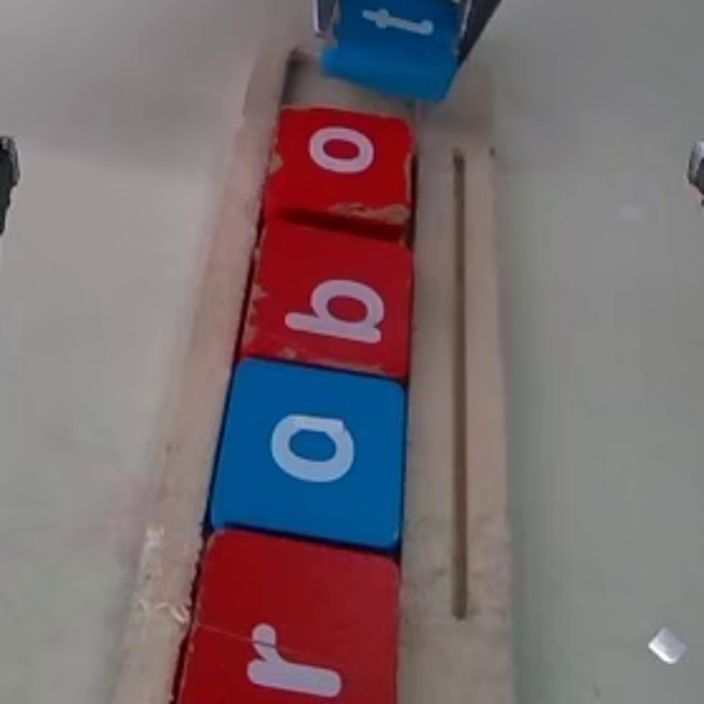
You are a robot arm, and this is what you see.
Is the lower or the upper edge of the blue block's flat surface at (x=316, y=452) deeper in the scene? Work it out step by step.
Normal (right, down, forward): [0.14, -0.54, -0.83]
Result: the upper edge
